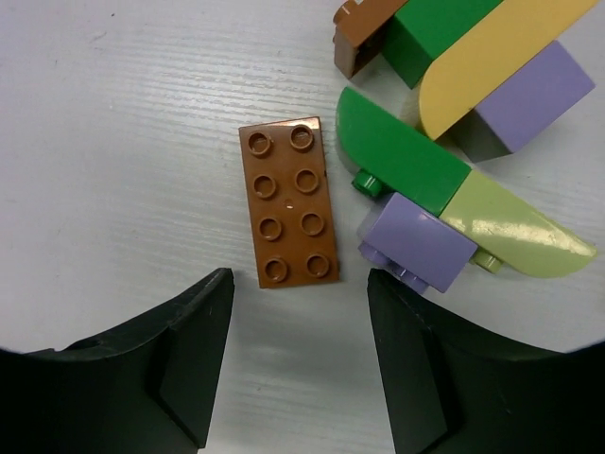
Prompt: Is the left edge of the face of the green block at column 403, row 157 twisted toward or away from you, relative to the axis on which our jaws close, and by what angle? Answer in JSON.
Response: {"direction": "away", "degrees": 4}

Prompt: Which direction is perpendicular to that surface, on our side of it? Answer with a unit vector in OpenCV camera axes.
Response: x=-0.08, y=0.06, z=-0.99

